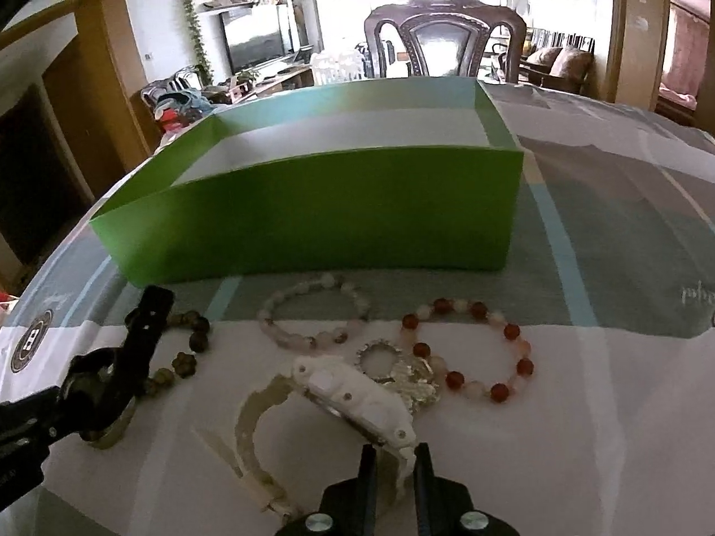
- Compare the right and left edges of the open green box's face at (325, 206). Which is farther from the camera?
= left
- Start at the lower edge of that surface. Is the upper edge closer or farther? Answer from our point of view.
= closer
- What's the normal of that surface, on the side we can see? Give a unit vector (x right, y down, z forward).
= (-0.16, 0.67, -0.73)
